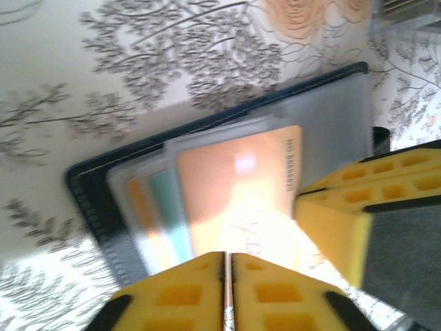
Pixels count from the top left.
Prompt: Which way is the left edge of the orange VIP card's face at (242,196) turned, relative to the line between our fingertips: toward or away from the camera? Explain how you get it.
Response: Normal (right, down, forward): (0.37, 0.33, -0.87)
Line between the fingertips: (1.00, -0.02, -0.02)
Result: toward

